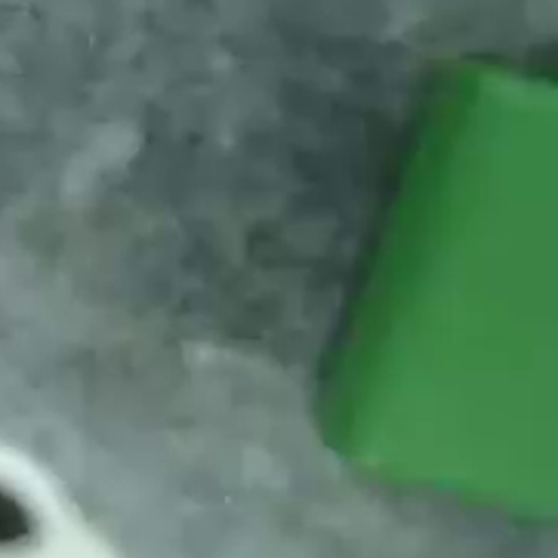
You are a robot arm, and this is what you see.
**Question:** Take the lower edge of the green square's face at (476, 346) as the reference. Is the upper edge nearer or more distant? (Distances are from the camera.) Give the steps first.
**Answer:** Normal (right, down, forward): [0.06, 0.32, -0.95]
Result: nearer

